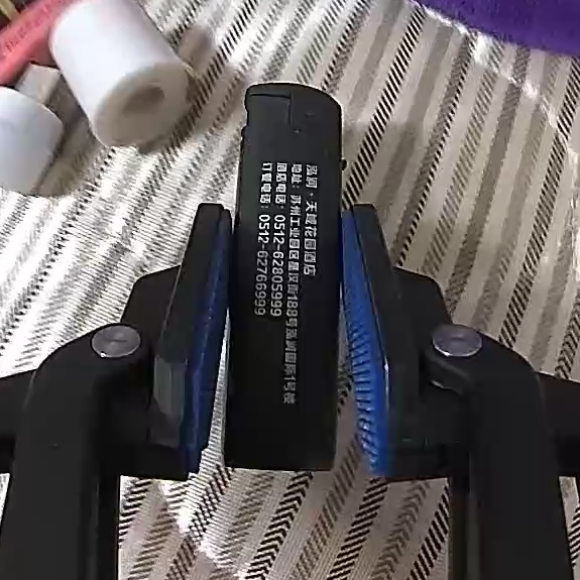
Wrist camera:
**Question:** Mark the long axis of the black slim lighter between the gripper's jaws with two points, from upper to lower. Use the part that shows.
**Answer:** column 290, row 84 and column 279, row 471

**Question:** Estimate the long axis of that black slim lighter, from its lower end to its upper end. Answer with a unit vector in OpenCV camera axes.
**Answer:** x=0.02, y=-0.98, z=0.20

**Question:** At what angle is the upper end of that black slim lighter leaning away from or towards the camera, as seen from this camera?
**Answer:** away by 14°

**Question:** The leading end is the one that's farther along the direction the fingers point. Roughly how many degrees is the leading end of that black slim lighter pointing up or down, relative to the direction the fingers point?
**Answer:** up by 43°

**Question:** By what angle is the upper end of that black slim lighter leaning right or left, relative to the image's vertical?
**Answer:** right by 2°

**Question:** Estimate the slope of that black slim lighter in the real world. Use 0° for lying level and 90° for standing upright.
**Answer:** 1°

